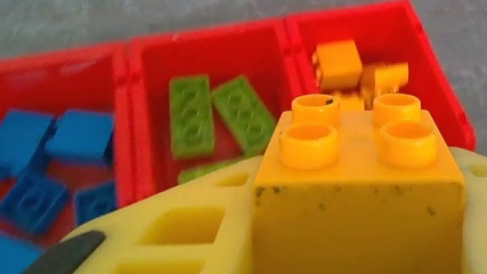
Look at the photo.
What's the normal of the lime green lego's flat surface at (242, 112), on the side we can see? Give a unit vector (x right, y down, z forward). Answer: (-0.08, -0.29, -0.96)
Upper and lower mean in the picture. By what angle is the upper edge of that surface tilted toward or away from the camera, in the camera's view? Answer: 20° away
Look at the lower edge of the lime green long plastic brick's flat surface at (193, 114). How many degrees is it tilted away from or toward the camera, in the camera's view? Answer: 22° toward
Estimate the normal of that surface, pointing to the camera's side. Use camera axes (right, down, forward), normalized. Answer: (0.03, -0.33, -0.94)
